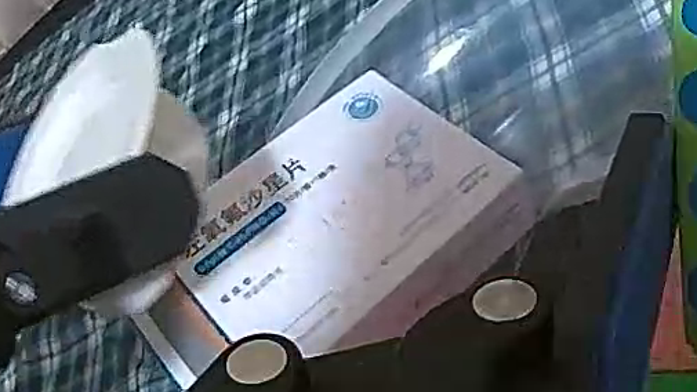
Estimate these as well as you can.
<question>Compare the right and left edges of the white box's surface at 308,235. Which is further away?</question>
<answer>the left edge</answer>
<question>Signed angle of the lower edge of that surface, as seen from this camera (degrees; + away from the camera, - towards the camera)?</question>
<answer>-41</answer>
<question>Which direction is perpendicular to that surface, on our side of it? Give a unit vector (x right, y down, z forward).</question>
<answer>x=-0.29, y=-0.65, z=-0.70</answer>
